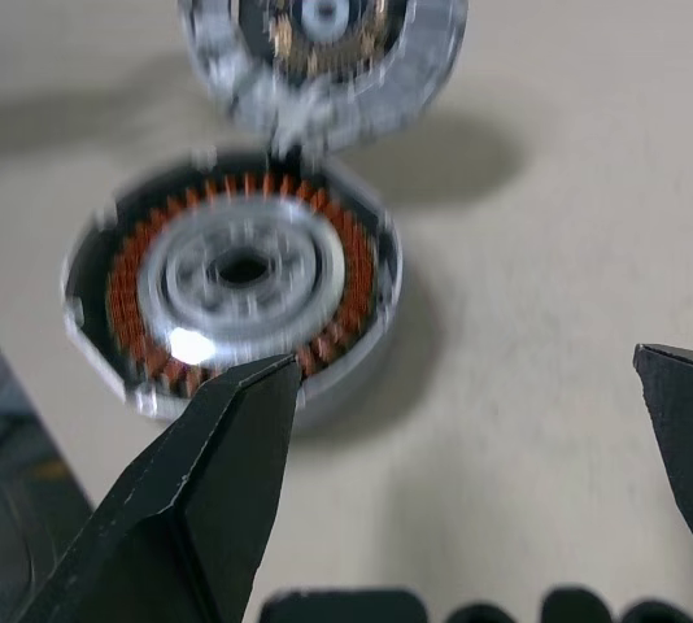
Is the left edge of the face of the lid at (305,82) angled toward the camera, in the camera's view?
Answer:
no
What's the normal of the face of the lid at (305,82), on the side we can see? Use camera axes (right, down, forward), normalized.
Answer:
x=-0.09, y=-0.04, z=-1.00
